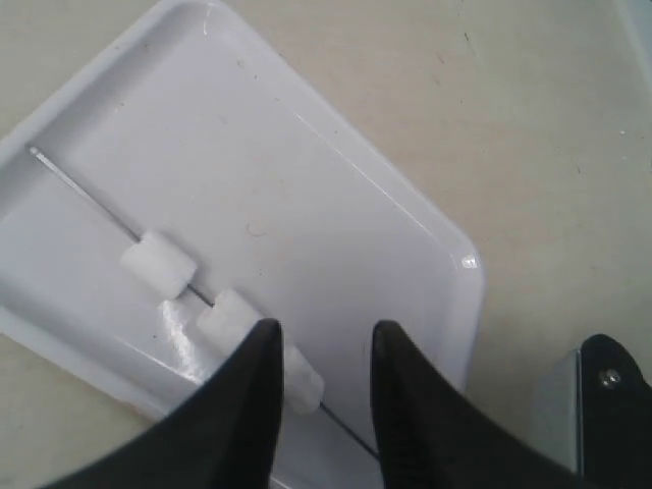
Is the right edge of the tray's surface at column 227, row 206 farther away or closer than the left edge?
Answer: Farther away
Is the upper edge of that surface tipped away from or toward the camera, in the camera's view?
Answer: Away from the camera
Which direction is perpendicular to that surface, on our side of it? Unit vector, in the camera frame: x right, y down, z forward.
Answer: x=0.60, y=-0.26, z=-0.76
